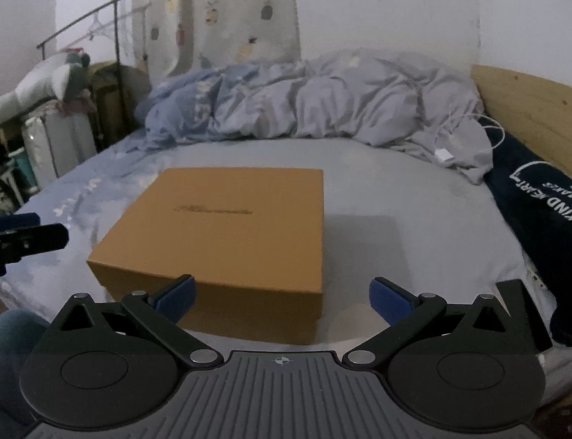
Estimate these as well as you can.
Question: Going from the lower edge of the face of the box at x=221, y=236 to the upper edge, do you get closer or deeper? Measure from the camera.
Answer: deeper

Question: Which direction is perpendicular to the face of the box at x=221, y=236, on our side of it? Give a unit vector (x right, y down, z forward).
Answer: [-0.03, -0.80, -0.60]

